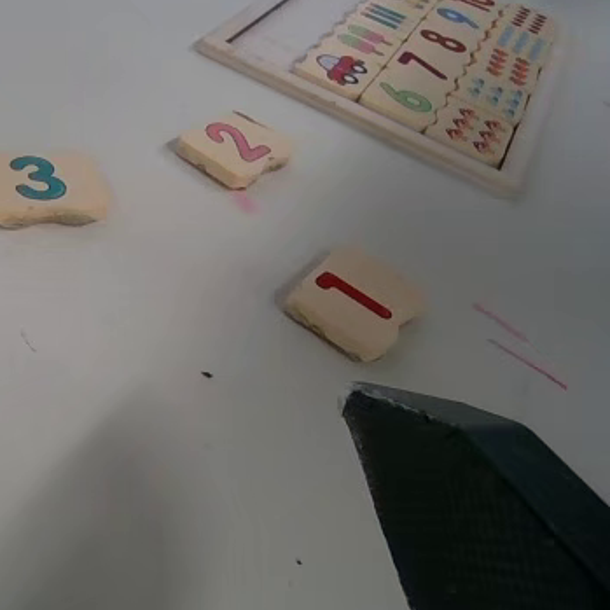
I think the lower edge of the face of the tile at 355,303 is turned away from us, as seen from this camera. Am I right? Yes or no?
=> No
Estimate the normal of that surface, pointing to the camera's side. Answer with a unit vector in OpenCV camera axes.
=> x=0.46, y=-0.65, z=-0.60
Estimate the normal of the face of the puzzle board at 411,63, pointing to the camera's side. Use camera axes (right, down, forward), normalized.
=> x=0.42, y=-0.67, z=-0.62
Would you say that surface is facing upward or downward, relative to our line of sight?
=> Upward
